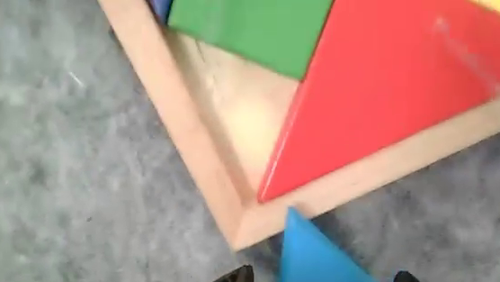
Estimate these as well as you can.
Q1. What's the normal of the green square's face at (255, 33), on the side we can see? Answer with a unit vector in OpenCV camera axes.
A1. x=0.08, y=0.13, z=-0.99

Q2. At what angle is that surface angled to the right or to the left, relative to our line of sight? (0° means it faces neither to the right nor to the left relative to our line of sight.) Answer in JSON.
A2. {"direction": "right", "degrees": 5}

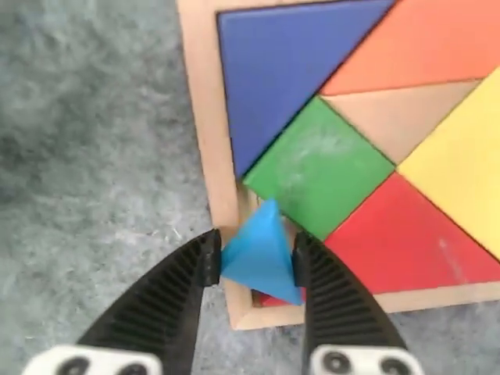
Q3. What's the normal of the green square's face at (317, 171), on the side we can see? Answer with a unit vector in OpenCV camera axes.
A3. x=0.02, y=0.38, z=-0.92

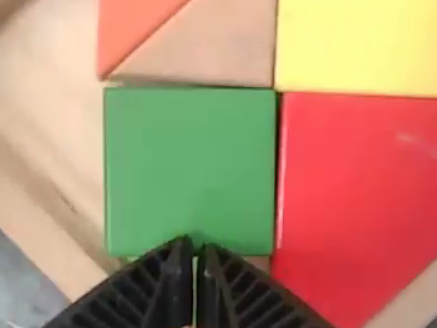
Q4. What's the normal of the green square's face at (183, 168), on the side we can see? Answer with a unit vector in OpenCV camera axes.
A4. x=-0.01, y=0.09, z=-1.00

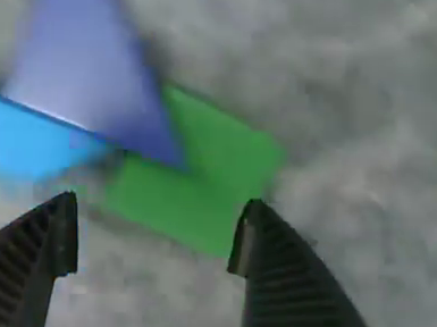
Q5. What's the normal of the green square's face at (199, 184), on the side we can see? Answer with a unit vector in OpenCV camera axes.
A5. x=0.21, y=0.33, z=-0.92

